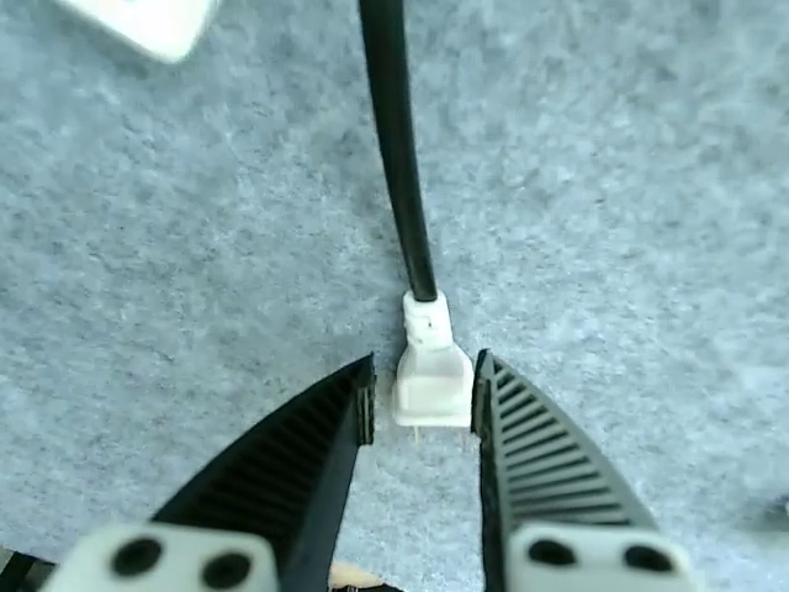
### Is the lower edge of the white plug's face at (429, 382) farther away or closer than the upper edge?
Farther away

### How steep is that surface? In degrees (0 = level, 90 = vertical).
11 degrees

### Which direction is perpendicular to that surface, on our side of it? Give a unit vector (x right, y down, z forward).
(-0.04, 0.54, -0.84)

